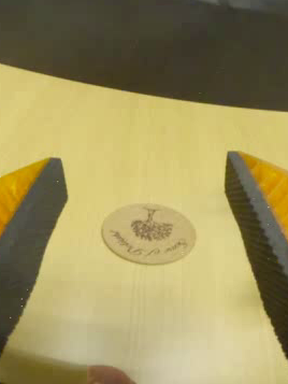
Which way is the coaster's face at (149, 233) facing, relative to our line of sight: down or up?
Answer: Up
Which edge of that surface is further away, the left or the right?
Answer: Right
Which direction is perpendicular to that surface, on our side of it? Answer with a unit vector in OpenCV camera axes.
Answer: (0.17, -0.65, -0.74)
